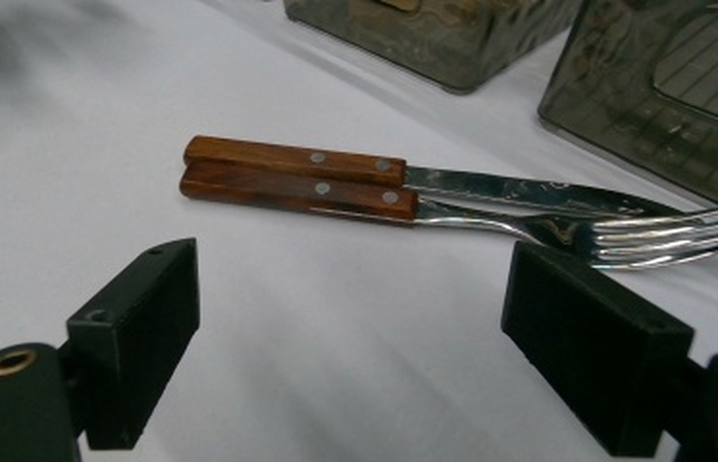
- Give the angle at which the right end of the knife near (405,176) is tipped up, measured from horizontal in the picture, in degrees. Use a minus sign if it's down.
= -8
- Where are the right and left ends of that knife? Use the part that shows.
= (680,214) and (184,146)
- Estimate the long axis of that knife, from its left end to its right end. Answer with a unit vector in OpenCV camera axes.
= x=0.99, y=0.16, z=-0.04
